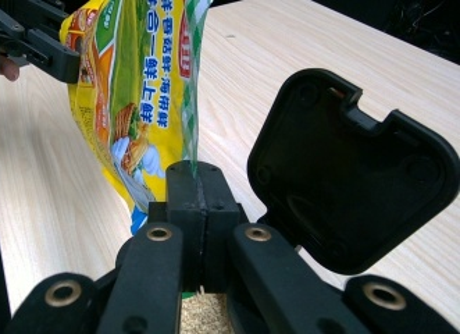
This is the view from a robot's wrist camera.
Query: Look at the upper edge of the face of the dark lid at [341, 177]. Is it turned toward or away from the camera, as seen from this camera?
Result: Toward.
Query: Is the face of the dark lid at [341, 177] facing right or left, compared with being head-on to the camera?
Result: Left.
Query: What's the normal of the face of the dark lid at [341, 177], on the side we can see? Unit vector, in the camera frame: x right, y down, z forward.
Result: x=-0.75, y=0.23, z=-0.62
